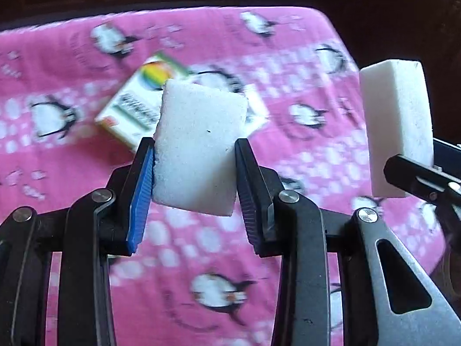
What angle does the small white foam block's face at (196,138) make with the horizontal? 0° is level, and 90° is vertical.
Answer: 19 degrees
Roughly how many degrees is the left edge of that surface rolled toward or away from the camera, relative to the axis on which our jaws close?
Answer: 5 degrees toward
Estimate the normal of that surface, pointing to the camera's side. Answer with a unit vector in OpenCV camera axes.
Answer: x=0.23, y=-0.05, z=-0.97
